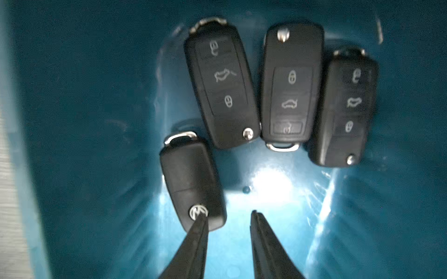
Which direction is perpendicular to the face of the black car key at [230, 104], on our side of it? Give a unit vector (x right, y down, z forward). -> (0.04, 0.30, -0.95)
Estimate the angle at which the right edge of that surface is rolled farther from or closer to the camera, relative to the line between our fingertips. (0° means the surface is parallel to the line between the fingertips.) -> 3 degrees farther from the camera
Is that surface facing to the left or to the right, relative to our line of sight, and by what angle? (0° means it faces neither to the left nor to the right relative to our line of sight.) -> 5 degrees to the right
